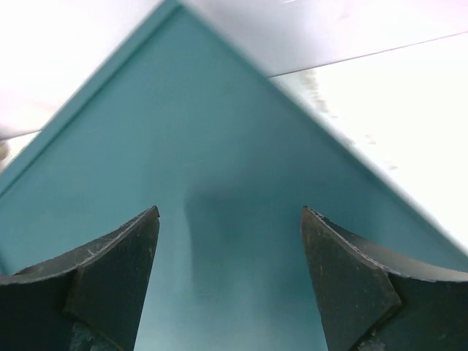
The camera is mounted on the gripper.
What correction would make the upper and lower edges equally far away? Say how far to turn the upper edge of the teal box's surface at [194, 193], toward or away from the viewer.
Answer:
turn it 5° toward the viewer
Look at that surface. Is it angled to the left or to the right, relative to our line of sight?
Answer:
left
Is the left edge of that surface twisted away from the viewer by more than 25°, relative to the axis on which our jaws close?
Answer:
nope
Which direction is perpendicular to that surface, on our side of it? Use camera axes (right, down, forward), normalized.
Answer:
(-0.25, -0.14, -0.96)
